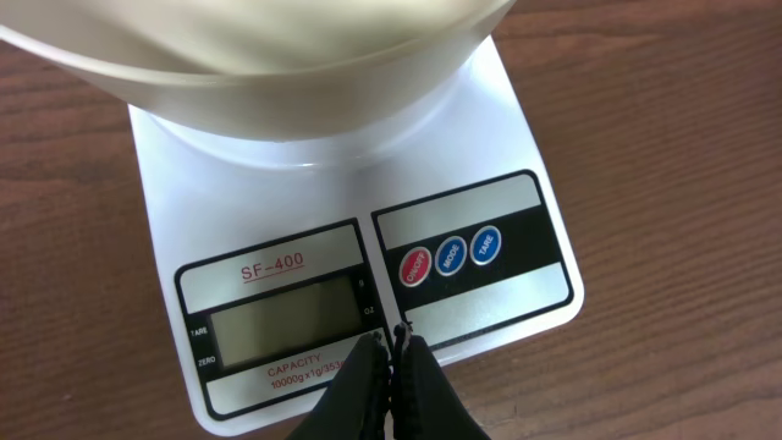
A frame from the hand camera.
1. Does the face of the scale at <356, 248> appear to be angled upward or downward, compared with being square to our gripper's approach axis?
Up
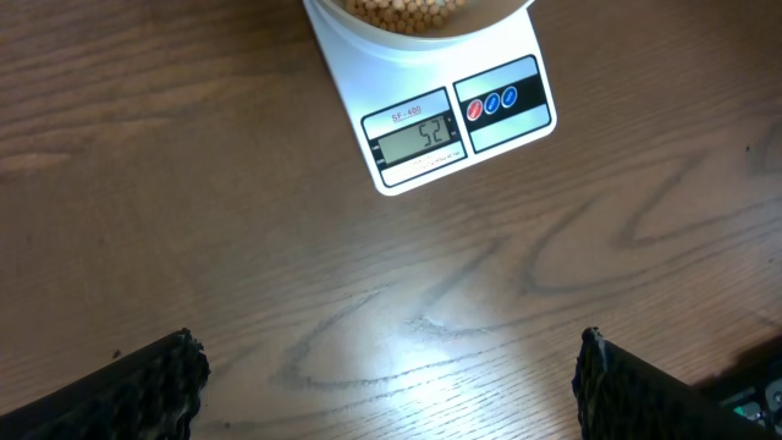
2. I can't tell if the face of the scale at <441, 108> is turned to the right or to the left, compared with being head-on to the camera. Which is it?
Right
